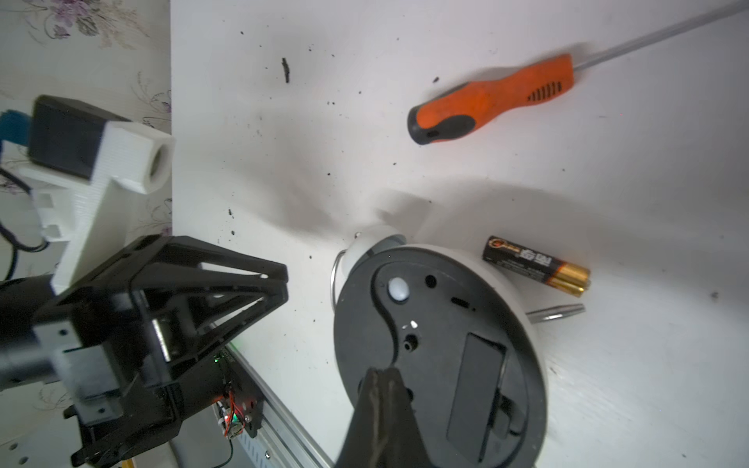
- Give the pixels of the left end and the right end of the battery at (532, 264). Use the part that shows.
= (485, 246) and (589, 286)
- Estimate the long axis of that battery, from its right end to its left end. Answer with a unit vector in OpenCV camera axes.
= (-0.74, -0.33, 0.58)
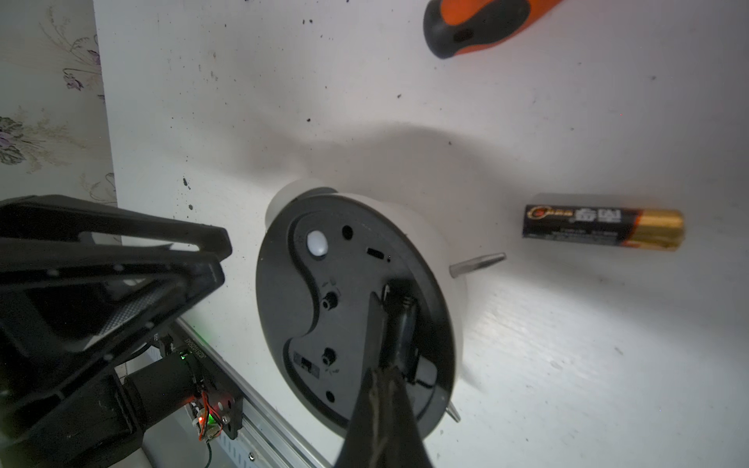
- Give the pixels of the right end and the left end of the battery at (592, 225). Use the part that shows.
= (684, 231) and (523, 220)
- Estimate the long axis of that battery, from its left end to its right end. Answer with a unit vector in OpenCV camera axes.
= (0.84, 0.10, -0.53)
